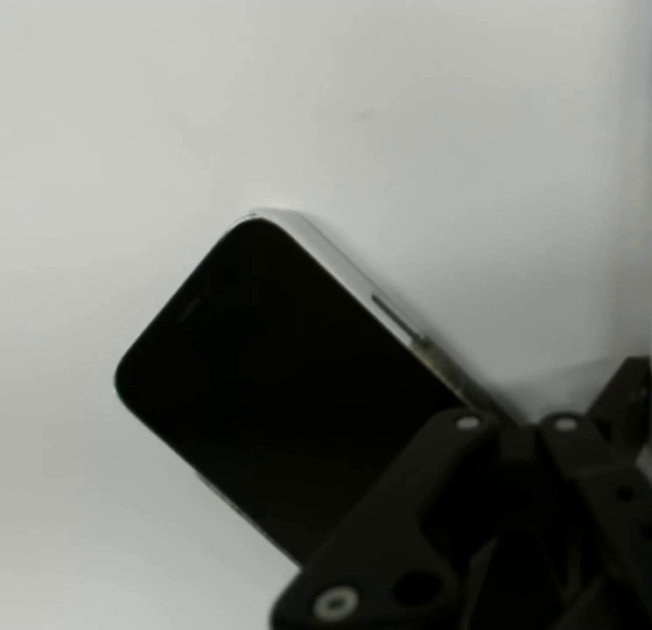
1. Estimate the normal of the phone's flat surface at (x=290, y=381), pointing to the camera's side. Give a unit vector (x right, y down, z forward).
[-0.42, 0.22, -0.88]
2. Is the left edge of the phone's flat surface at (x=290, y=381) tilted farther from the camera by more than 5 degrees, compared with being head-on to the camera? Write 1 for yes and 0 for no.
1
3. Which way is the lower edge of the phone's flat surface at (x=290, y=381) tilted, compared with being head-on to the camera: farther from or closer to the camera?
farther from the camera
